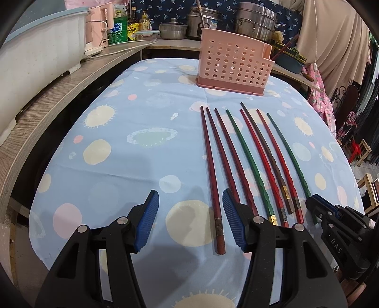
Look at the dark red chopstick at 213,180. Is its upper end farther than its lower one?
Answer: Yep
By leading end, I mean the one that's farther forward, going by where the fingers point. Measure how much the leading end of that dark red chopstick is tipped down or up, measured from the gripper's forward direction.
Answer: 36 degrees up
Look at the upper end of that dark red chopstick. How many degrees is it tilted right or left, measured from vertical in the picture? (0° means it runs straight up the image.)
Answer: 8 degrees left
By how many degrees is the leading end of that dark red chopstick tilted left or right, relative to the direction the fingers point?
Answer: 3 degrees left
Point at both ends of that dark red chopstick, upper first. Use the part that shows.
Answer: 200,106 and 221,254
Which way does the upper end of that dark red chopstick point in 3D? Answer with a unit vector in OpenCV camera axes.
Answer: x=-0.04, y=-0.79, z=0.62
